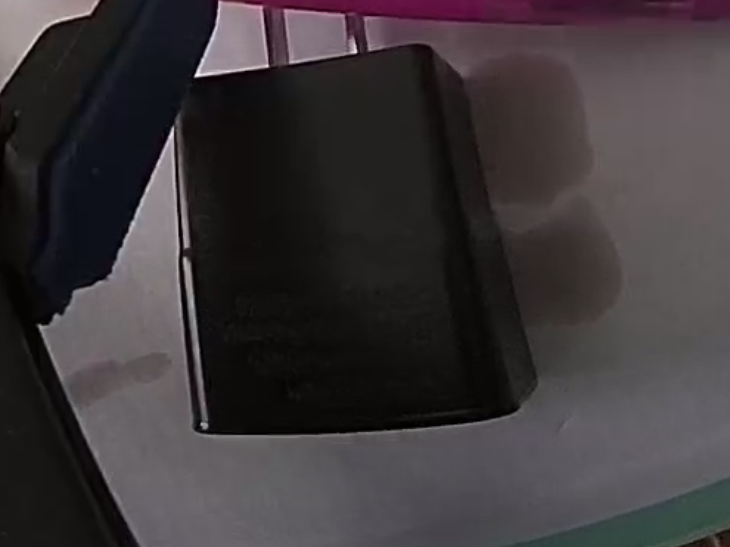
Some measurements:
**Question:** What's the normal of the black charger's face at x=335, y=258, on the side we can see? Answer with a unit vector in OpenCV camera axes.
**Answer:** (-0.28, 0.01, -0.96)

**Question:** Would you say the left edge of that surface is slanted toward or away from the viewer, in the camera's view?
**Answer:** away

